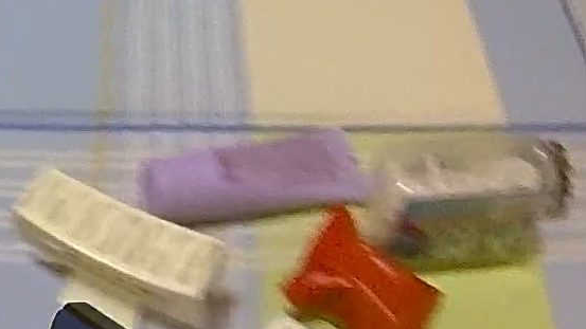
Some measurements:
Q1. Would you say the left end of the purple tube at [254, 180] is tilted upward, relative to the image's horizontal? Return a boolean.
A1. False

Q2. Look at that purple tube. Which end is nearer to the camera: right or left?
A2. Left

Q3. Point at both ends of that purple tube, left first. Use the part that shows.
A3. [139, 201] and [367, 157]

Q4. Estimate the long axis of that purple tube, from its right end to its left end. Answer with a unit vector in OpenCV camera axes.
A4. x=-0.85, y=0.15, z=-0.51

